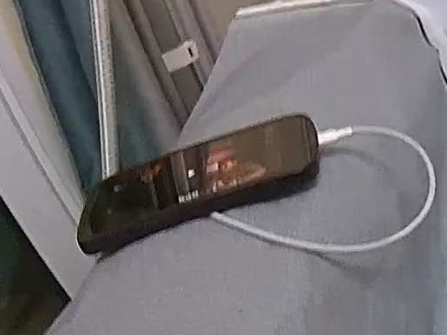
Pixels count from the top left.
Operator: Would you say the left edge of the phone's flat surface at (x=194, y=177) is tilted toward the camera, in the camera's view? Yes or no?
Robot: no
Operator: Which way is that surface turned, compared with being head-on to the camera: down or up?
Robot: up
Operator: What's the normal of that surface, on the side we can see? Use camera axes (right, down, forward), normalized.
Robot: [-0.31, -0.81, -0.50]
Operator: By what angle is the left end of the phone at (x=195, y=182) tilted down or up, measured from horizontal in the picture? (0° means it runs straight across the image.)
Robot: down by 20°
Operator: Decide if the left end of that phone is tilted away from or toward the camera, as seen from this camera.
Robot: away
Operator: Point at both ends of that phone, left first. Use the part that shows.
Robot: (x=74, y=230) and (x=319, y=141)
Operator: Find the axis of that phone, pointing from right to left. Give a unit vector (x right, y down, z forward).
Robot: [-0.95, 0.29, 0.13]
